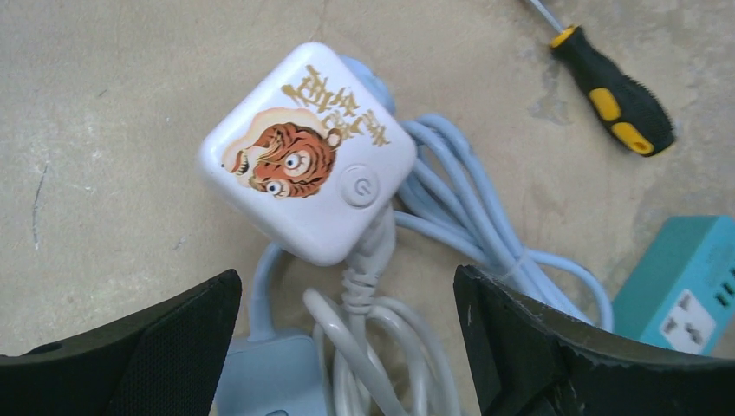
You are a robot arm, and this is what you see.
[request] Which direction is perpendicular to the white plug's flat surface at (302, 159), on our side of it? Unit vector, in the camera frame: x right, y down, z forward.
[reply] [0.43, 0.00, -0.90]
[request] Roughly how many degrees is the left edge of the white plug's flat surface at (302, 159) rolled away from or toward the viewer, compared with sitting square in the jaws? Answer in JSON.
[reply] {"direction": "toward", "degrees": 25}
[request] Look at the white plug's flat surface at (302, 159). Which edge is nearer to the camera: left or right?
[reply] The left edge
